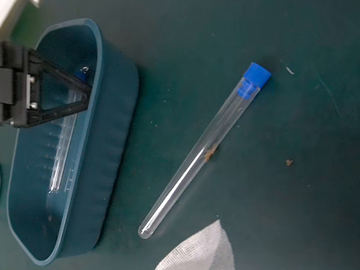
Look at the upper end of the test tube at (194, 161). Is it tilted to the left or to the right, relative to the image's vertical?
to the right

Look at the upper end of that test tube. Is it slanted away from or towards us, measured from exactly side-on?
towards us

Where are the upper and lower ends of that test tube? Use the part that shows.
(262, 67) and (140, 236)

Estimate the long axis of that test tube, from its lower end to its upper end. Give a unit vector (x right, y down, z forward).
x=0.55, y=-0.82, z=-0.16

